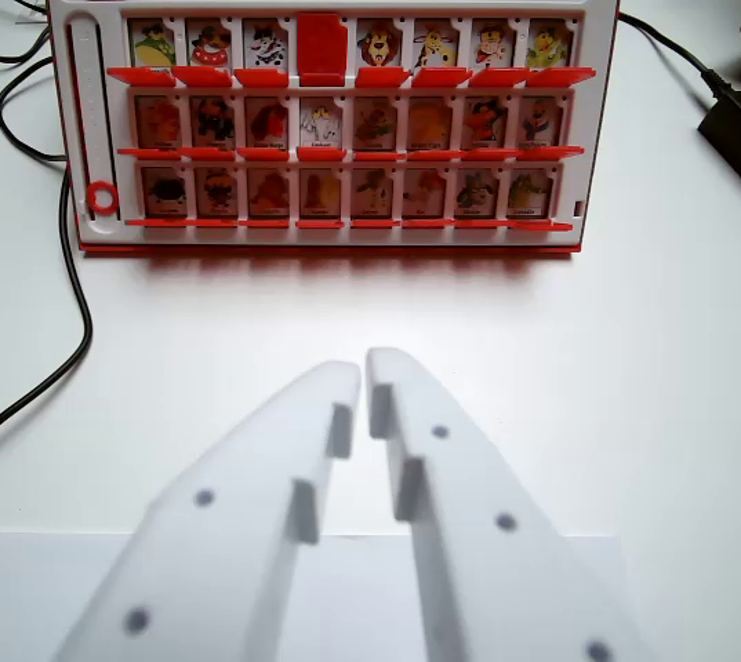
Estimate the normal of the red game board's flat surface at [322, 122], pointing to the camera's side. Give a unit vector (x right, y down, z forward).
[0.12, 0.30, -0.95]
